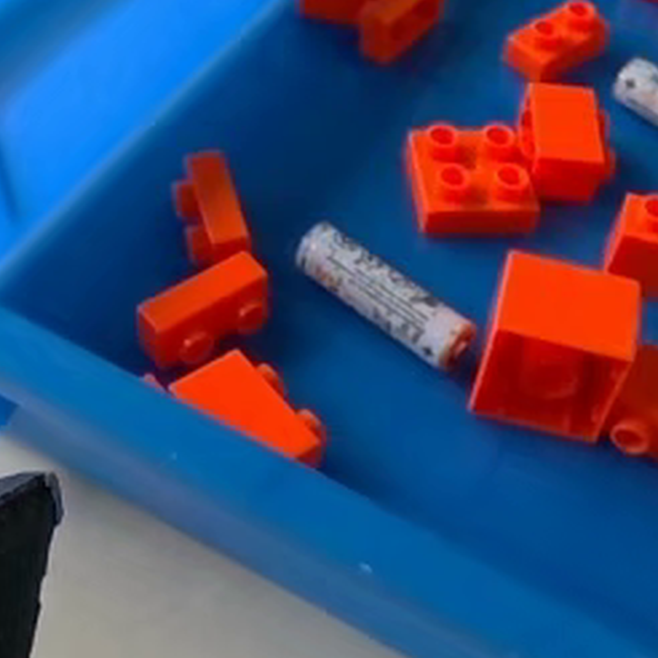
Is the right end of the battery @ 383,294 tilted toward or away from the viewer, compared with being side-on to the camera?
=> Toward.
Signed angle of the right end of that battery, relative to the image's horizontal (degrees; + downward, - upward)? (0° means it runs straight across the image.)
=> 36
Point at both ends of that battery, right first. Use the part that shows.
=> 463,351 and 303,236
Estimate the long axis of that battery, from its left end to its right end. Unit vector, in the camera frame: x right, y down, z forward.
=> (0.76, 0.56, -0.33)
